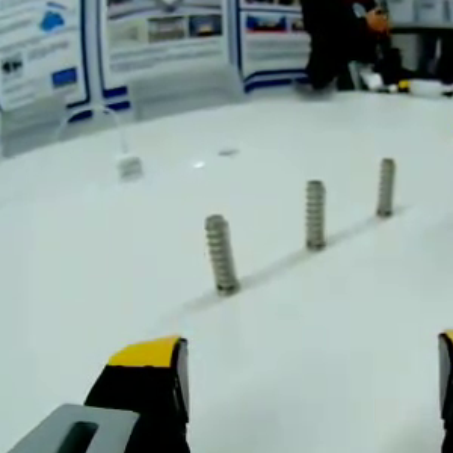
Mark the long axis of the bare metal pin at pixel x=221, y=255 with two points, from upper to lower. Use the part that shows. x=214, y=215 and x=229, y=295
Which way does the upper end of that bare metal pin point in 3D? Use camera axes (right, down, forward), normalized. x=-0.13, y=-0.87, z=-0.48
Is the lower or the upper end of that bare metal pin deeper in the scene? the lower end
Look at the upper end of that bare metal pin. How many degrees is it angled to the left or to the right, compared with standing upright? 0 degrees
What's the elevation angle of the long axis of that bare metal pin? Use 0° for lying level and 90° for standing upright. 90 degrees
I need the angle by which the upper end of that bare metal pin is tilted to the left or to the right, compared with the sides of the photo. to the left by 10 degrees
